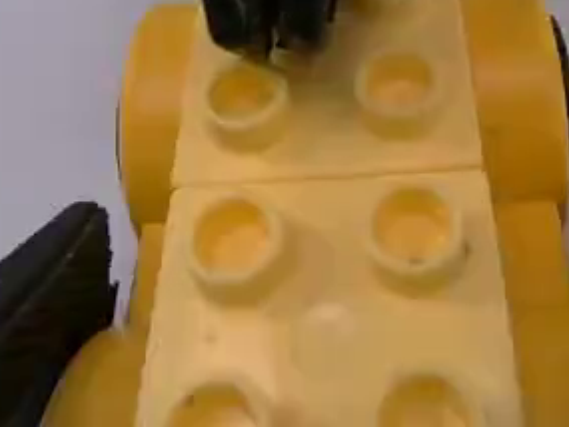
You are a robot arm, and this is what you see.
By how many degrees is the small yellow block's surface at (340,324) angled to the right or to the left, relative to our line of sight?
4 degrees to the left
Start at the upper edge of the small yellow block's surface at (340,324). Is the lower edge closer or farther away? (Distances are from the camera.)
Closer
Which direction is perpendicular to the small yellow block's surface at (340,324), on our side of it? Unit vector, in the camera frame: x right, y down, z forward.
[-0.13, -0.42, -0.90]
